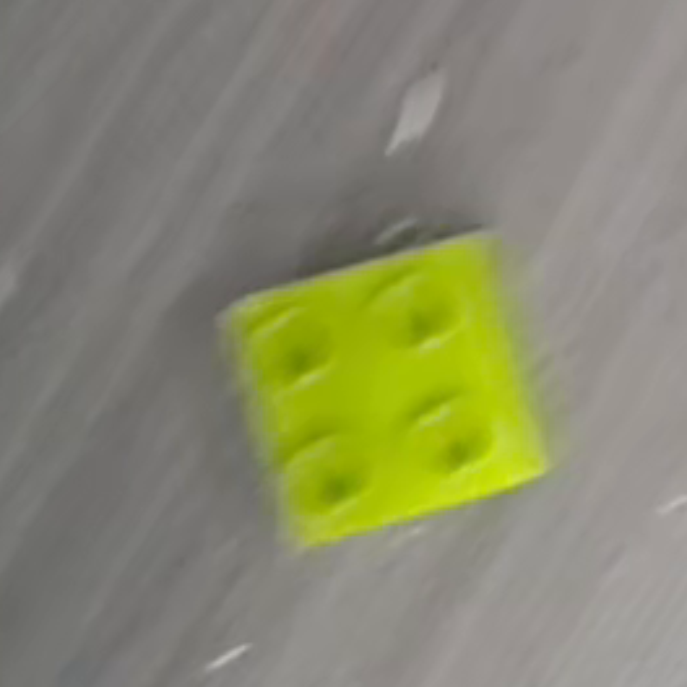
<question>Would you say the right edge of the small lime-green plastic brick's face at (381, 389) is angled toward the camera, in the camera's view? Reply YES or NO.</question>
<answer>YES</answer>
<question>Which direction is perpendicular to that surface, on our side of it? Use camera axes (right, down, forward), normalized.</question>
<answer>x=-0.28, y=0.03, z=-0.96</answer>
